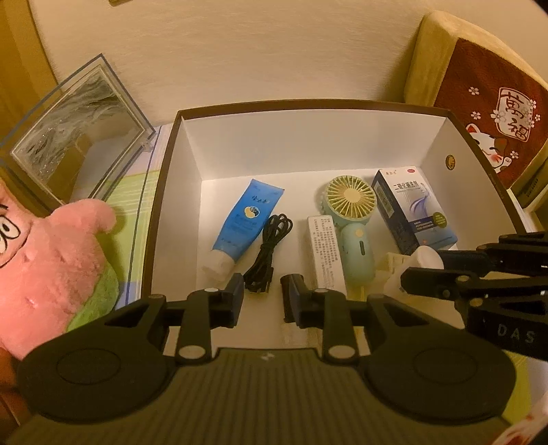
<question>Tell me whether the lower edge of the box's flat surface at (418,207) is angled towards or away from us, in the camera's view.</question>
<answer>Towards</answer>
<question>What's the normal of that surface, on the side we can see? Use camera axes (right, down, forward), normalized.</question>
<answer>[0.03, -0.51, -0.86]</answer>
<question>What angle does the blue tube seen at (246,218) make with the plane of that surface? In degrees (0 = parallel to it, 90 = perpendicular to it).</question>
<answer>10 degrees</answer>
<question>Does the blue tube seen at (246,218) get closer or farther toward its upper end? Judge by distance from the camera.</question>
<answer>Farther</answer>
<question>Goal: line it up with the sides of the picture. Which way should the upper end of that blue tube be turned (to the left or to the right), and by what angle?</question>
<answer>Turn it 31 degrees left</answer>
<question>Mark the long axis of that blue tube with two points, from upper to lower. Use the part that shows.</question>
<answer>(269,180) and (224,256)</answer>
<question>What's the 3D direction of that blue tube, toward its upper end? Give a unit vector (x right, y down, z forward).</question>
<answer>[0.34, -0.70, 0.63]</answer>
